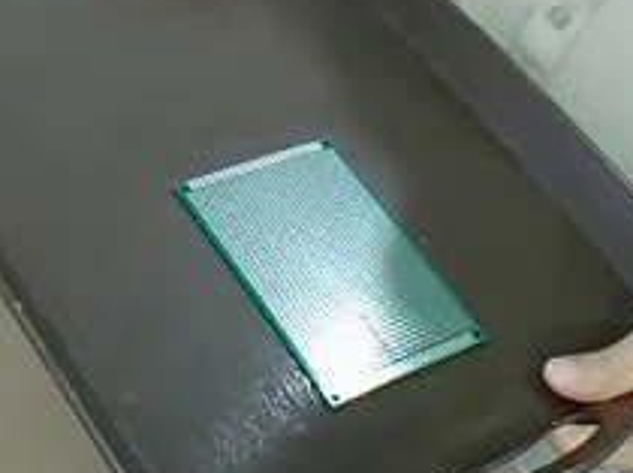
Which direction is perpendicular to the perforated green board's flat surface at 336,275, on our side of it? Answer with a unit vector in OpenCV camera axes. (0.22, -0.63, -0.75)
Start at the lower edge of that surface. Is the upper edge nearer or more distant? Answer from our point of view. more distant
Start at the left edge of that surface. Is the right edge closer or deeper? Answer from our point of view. deeper
